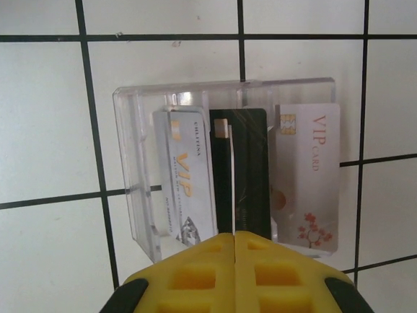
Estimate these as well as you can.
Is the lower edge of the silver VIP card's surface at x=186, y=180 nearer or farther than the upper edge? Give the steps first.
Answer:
Normal (right, down, forward): x=-0.79, y=0.21, z=-0.57
Result: Farther.
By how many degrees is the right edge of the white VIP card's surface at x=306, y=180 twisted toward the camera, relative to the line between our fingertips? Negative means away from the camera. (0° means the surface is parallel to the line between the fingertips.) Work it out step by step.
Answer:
Normal (right, down, forward): x=-0.40, y=0.25, z=-0.88
Line between the fingertips: x=1.00, y=-0.02, z=-0.08
Result: 19
